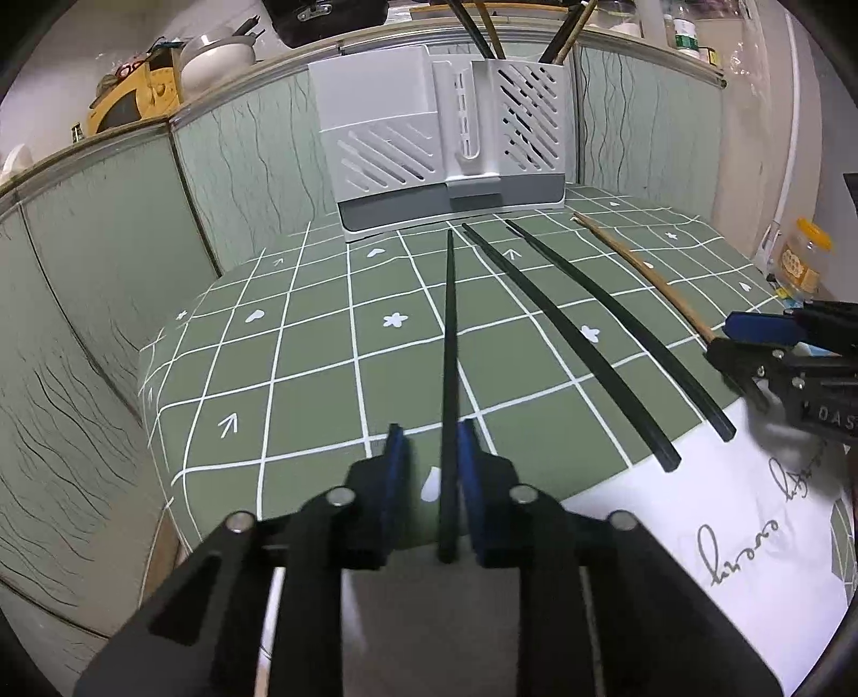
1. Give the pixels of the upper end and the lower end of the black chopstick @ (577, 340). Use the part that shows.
(461, 224) and (675, 468)
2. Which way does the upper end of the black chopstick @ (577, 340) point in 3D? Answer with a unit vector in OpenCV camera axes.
x=-0.27, y=-0.63, z=0.73
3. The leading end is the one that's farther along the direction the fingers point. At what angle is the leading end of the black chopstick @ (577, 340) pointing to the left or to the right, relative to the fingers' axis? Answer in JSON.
{"direction": "left", "degrees": 17}
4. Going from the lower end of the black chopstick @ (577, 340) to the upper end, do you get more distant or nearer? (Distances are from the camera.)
More distant
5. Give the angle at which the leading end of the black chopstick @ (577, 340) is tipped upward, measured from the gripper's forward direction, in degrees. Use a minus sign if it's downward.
26
